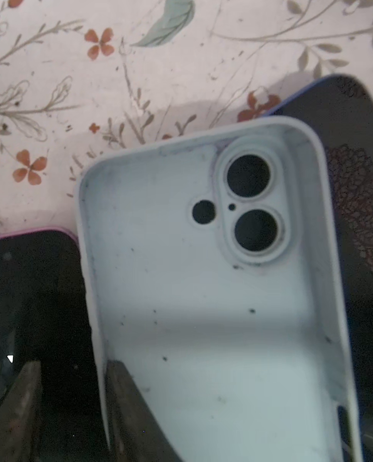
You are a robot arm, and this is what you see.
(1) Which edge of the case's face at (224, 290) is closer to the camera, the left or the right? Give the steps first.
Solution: Normal (right, down, forward): x=0.25, y=0.07, z=-0.97
Result: Left.
